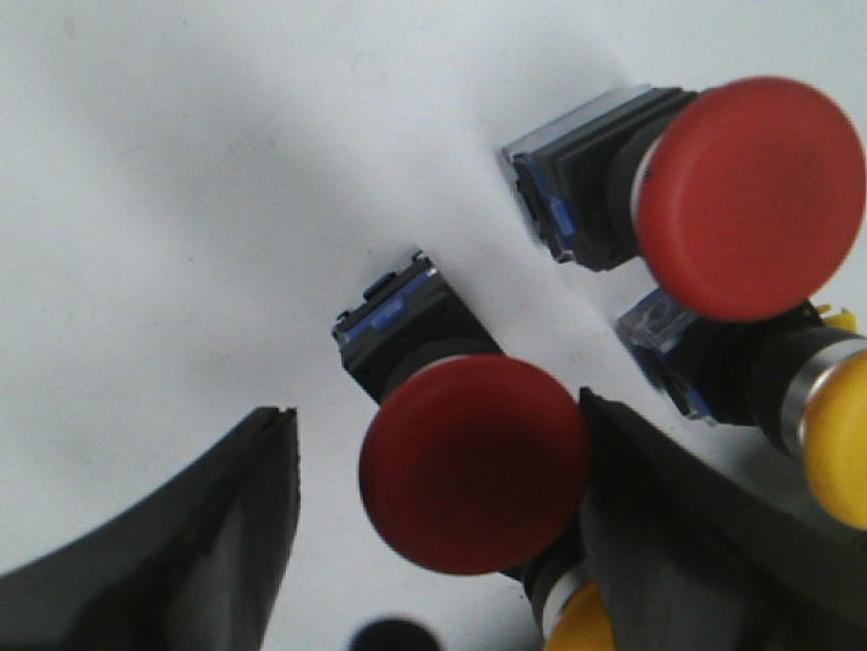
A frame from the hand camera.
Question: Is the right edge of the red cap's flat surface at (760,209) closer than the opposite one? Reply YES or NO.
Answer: NO

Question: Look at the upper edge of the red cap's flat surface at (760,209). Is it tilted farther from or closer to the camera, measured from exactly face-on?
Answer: closer to the camera

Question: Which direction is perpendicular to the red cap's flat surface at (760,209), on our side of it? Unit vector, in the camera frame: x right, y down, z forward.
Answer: [0.17, 0.27, -0.95]

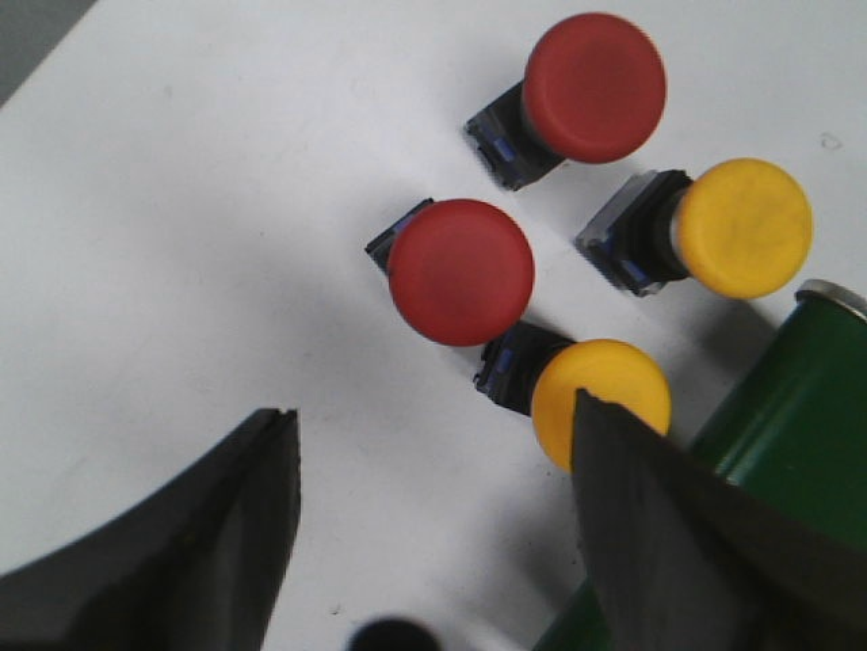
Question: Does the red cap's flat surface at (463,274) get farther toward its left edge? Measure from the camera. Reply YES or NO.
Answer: NO

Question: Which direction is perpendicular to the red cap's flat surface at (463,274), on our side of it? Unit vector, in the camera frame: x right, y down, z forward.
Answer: [0.13, 0.11, -0.99]

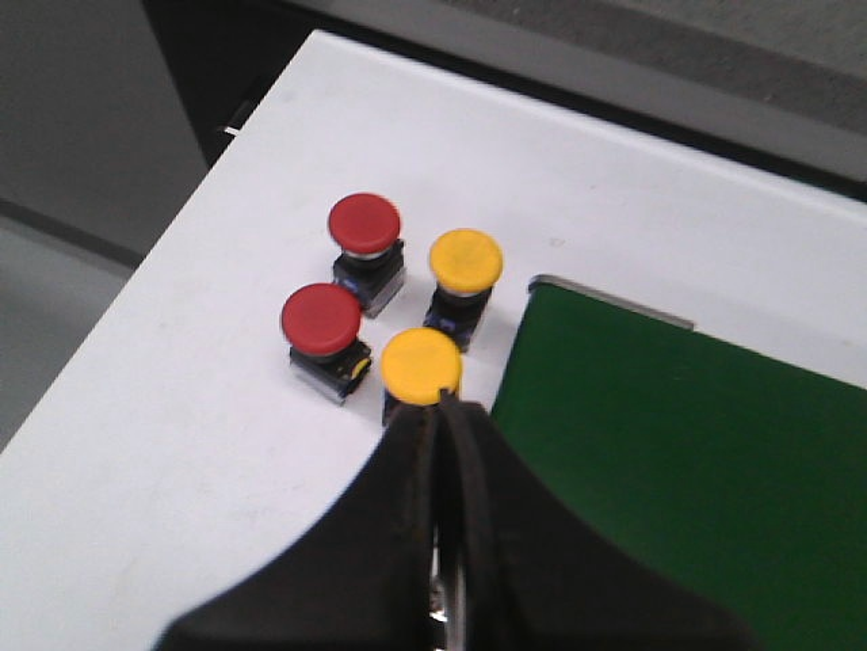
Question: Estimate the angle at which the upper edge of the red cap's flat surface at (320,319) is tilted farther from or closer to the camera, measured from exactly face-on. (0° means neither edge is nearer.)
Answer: farther from the camera by 27°

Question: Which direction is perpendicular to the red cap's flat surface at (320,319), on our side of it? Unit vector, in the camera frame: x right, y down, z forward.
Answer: [0.03, -0.44, -0.90]

